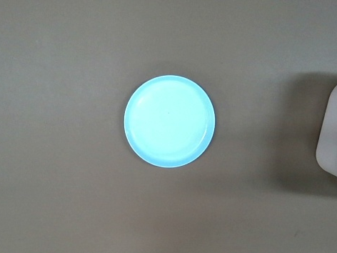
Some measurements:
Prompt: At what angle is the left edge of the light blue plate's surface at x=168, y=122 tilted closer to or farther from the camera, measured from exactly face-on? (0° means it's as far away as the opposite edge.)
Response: 2 degrees closer.

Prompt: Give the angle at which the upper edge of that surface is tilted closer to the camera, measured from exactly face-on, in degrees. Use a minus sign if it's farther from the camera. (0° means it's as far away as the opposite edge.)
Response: 5

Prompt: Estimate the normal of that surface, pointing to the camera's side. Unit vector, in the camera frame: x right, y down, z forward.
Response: (0.04, 0.10, -0.99)

